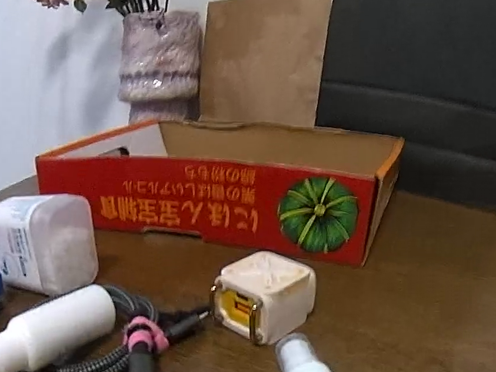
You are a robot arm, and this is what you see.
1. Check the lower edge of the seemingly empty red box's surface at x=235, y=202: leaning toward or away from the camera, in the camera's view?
away
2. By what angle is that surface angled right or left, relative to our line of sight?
left by 25°
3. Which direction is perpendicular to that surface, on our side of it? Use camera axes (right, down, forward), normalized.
(-0.38, 0.29, -0.88)
